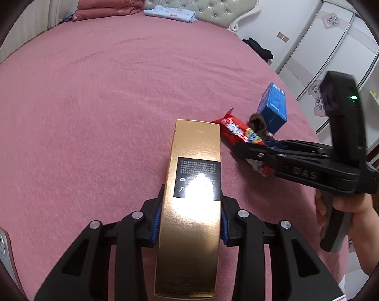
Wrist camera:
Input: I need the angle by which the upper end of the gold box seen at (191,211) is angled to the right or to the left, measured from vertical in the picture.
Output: 4 deg to the right
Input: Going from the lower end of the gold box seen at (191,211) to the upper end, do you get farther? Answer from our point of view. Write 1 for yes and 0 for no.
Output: 1
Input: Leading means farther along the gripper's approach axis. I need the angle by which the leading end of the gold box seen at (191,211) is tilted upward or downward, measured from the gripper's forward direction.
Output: 45 deg upward
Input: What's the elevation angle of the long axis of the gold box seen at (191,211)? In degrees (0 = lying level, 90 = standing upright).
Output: 4 deg
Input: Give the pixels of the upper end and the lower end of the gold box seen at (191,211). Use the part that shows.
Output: (197,120) and (184,299)
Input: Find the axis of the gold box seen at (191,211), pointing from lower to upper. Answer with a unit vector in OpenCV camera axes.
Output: [0.08, -0.86, 0.50]
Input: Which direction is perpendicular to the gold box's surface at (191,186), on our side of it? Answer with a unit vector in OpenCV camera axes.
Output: [0.10, -0.47, -0.88]
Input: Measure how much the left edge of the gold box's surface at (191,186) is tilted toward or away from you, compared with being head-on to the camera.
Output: 7 deg toward me
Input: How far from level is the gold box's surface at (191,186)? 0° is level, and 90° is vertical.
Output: 12 deg
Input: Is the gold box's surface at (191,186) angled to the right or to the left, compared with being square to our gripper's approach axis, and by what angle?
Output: 7 deg to the right
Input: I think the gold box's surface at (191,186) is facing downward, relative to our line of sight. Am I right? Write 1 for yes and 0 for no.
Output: 0
